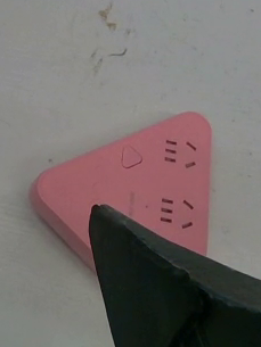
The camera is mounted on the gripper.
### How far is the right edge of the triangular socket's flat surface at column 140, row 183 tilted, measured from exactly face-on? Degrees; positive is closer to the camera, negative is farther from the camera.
-23

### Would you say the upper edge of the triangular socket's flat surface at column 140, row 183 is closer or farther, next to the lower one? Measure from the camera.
farther

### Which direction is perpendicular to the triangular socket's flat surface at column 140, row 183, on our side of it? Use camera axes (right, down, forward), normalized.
[0.36, -0.25, -0.90]

